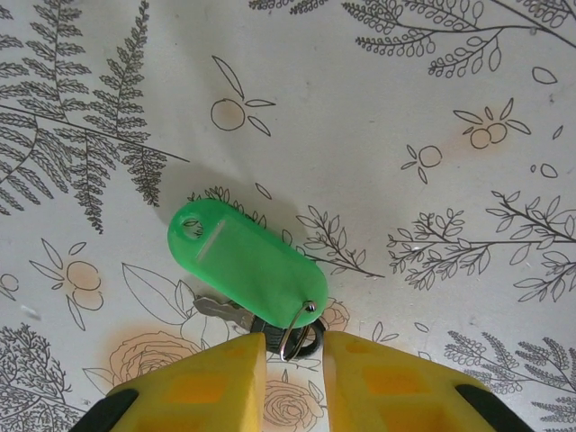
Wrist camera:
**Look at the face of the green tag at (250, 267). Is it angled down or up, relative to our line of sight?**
down

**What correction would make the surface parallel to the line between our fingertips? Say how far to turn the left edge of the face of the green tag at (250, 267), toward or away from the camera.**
turn it away from the camera by 1°

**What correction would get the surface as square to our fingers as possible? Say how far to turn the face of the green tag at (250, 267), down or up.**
turn it down by 13°

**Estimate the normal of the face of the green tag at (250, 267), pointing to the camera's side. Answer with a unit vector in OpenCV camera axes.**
(0.02, 0.21, -0.98)

